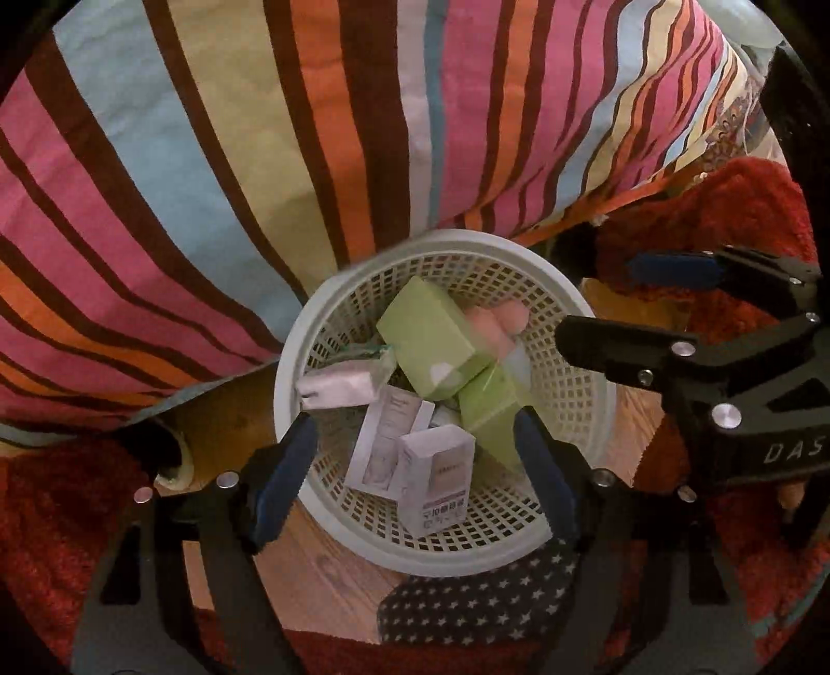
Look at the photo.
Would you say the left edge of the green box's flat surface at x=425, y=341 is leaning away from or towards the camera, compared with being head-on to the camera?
away
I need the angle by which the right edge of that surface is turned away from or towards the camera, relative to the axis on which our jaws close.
towards by 30 degrees
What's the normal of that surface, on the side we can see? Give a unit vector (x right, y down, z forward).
(-0.49, -0.03, -0.87)
